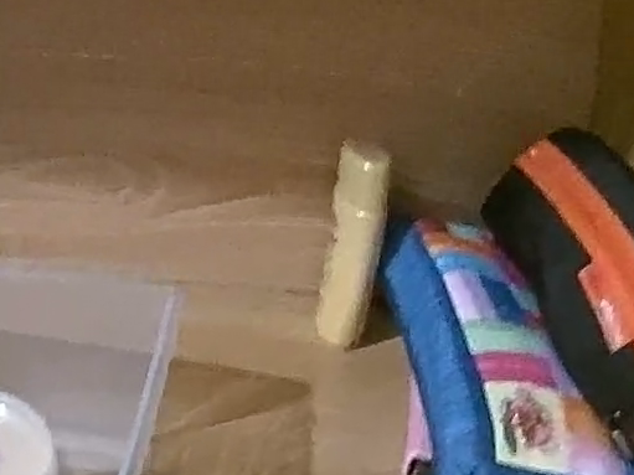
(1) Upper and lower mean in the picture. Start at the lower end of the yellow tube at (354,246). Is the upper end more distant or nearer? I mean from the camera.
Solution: Nearer.
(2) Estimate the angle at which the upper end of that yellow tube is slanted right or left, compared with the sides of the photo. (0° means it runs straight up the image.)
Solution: 10 degrees right.
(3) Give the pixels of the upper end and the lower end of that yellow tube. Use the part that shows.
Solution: (370,144) and (333,347)
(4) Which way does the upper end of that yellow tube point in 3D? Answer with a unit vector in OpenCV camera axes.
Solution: x=0.17, y=-0.88, z=-0.45
